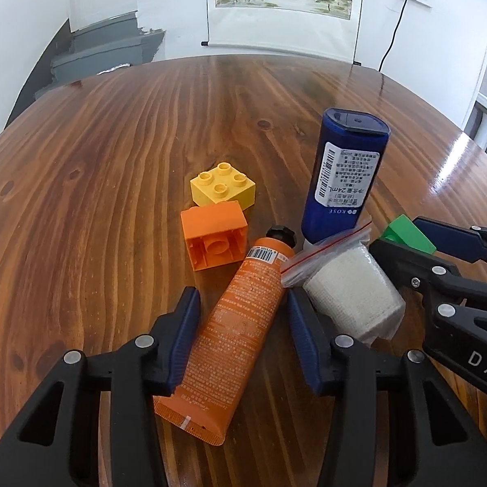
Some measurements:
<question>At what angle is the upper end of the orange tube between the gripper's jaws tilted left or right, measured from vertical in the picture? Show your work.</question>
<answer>Ends: upper (273,236); lower (189,435)
Result: right by 23 deg</answer>
